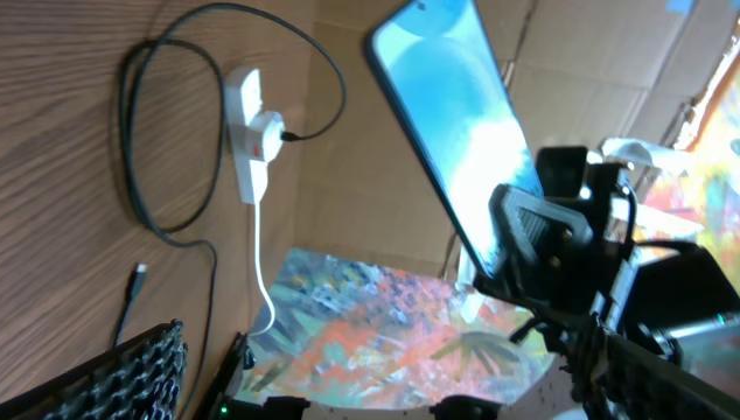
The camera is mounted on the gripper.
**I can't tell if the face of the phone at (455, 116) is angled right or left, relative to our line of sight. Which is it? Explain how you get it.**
Normal (right, down, forward): [0.59, 0.12, -0.80]
Result: right

